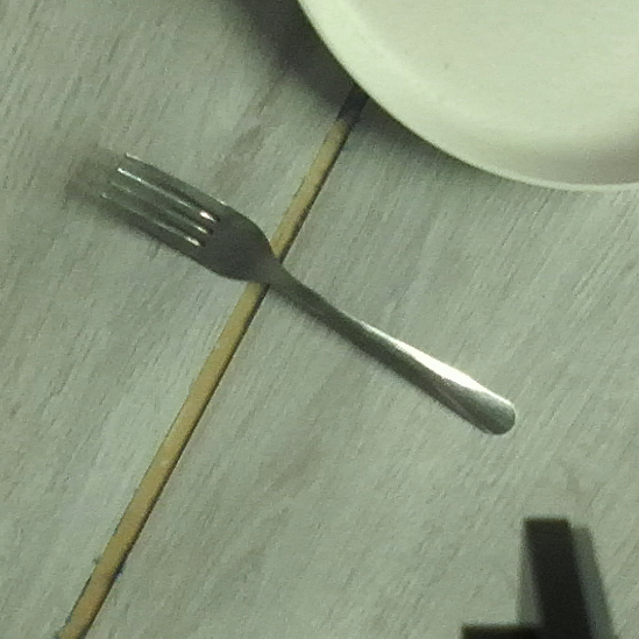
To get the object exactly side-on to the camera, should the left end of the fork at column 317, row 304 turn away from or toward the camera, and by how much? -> Turn it 12 degrees away from the camera
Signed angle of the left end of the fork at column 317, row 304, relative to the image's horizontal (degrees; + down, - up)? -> -32
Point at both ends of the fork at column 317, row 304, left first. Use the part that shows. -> column 110, row 172 and column 511, row 428
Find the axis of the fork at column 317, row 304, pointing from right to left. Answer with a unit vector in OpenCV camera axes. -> x=-0.83, y=-0.51, z=-0.20
